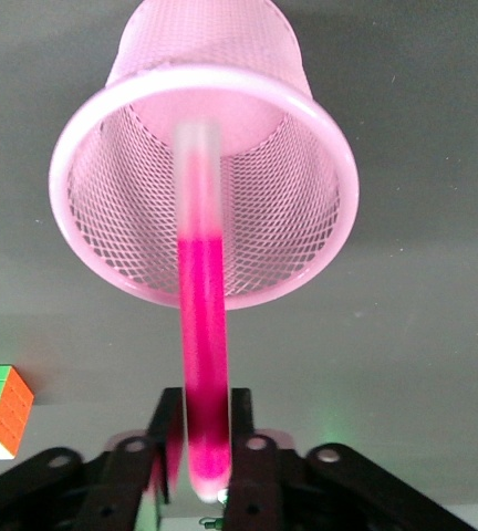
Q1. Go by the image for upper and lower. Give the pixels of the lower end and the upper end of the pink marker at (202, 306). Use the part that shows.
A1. (211, 501) and (194, 122)

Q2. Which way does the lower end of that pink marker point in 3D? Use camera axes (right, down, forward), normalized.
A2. (0.03, 0.99, 0.14)

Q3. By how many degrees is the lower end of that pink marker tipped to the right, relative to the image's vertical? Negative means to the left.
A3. 2

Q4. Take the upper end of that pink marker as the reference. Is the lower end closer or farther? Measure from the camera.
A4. farther

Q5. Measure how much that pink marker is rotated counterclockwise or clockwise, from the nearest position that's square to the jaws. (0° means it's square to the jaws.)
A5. 1 degree CCW

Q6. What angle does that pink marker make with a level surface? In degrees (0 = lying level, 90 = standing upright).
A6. 38 degrees

